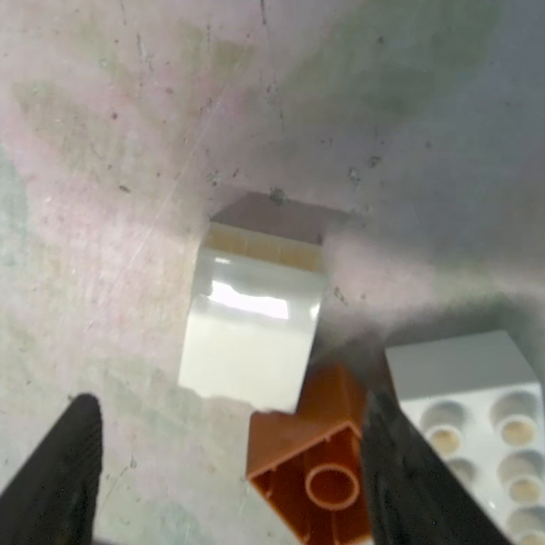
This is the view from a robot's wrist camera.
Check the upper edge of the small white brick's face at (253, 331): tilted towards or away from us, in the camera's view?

towards

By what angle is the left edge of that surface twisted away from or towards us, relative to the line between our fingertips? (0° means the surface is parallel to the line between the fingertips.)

away by 6 deg

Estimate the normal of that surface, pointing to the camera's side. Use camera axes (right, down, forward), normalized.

(0.00, 0.51, -0.86)

